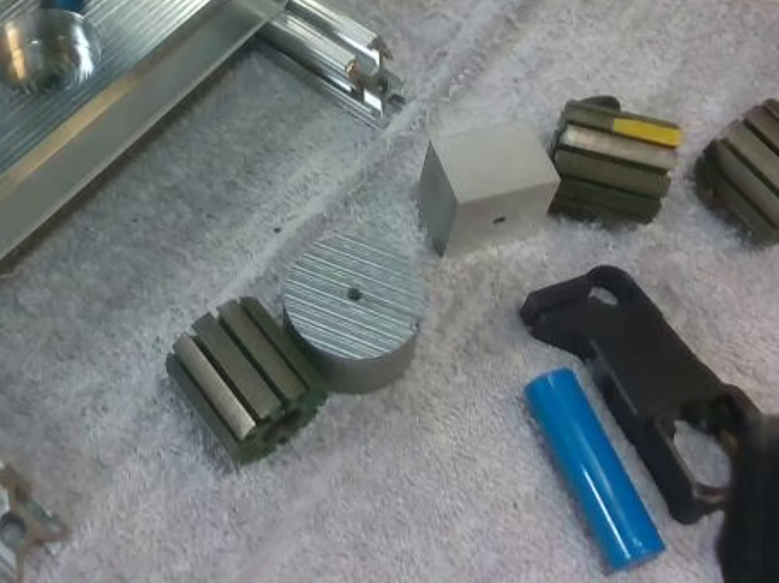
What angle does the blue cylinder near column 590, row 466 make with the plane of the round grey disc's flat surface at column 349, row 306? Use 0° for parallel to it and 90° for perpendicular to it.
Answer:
2°
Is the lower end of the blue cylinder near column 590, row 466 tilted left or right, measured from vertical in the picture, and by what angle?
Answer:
right by 27°
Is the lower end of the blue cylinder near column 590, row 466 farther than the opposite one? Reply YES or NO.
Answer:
NO
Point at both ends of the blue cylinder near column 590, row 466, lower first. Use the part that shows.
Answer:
column 640, row 562 and column 543, row 375
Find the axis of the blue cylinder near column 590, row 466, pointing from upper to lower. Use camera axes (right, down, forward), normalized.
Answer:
[0.37, 0.84, -0.39]
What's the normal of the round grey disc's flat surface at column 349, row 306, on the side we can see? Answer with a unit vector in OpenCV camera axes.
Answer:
[0.14, -0.50, -0.85]
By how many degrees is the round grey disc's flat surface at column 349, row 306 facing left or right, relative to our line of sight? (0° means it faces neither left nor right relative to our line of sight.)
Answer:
right by 7°
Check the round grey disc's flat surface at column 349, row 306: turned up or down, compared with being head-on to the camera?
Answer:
up
